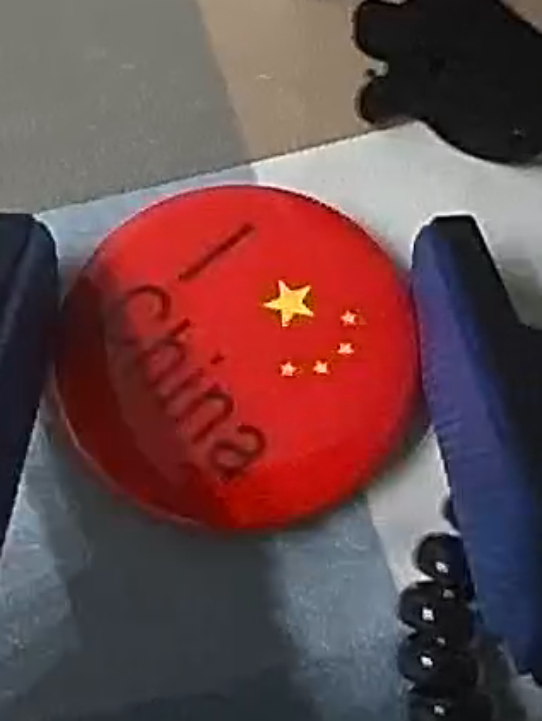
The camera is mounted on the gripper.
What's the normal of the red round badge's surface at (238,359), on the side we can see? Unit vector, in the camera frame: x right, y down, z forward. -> x=-0.04, y=-0.23, z=-0.97
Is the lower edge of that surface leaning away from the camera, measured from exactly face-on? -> no
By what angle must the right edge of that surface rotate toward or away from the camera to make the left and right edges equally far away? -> turn it 4 degrees away from the camera
